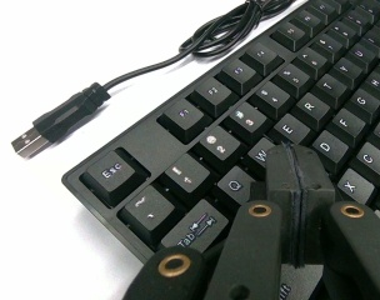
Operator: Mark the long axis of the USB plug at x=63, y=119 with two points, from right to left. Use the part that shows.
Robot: x=102, y=88 and x=17, y=153
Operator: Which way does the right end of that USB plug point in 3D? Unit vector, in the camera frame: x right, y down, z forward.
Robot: [0.68, -0.71, 0.20]
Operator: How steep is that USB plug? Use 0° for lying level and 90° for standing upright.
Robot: 7 degrees.
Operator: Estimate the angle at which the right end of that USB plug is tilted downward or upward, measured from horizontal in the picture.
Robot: Upward by 37 degrees.
